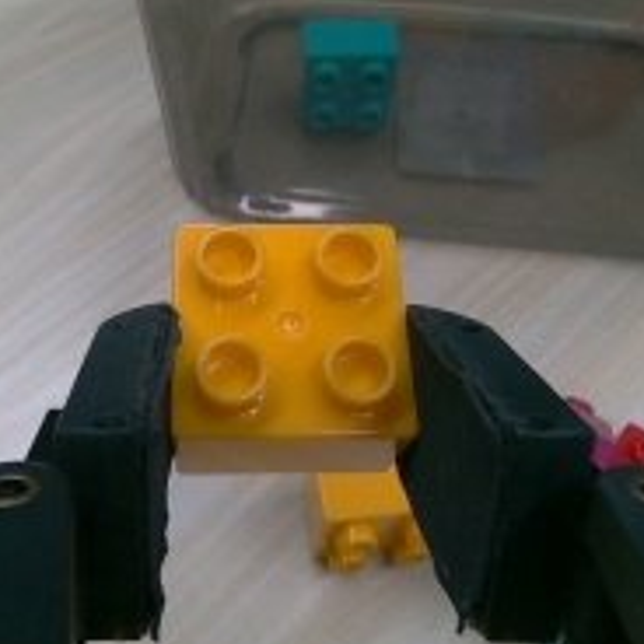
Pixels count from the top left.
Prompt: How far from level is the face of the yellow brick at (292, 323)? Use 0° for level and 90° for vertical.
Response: 8 deg

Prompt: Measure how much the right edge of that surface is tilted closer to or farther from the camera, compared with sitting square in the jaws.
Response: 0 deg

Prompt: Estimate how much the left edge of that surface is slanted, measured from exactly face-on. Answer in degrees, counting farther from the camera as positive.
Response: -5

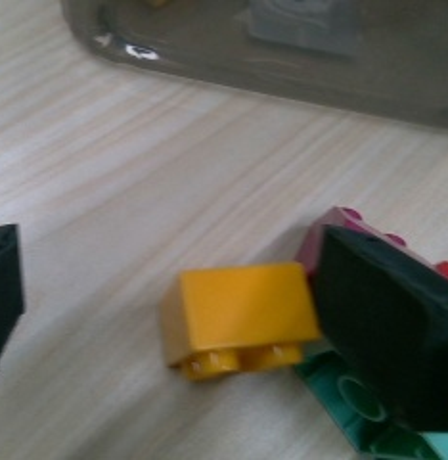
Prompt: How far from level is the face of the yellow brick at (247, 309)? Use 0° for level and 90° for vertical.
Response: 2 deg

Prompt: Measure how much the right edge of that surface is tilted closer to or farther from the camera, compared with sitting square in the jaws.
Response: farther by 8 deg

